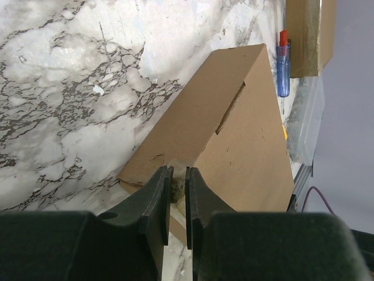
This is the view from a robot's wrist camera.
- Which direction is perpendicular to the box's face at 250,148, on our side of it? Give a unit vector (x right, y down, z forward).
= (0.78, 0.10, -0.62)
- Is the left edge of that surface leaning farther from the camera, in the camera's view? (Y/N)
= N
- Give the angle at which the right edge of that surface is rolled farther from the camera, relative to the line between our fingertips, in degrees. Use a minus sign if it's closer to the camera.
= 52
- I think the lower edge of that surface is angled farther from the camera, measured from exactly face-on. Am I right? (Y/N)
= Y
